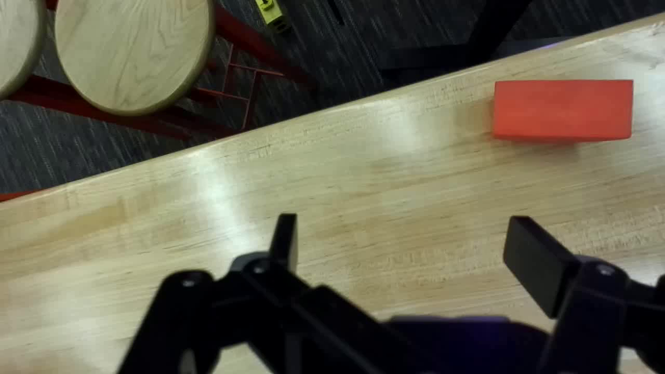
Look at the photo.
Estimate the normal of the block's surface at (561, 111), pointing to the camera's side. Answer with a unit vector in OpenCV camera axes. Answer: (-0.20, 0.01, -0.98)
